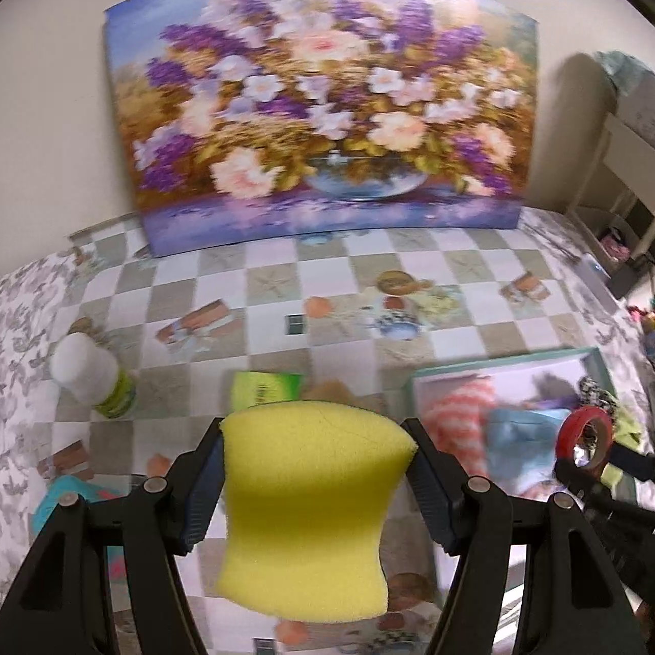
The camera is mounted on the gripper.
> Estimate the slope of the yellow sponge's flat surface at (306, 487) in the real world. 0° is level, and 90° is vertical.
19°
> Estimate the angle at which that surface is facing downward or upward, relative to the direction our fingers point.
25° upward
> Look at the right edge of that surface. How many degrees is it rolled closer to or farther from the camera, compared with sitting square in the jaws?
2° closer to the camera
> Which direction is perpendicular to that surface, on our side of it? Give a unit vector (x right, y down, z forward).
(0.02, -0.22, -0.97)
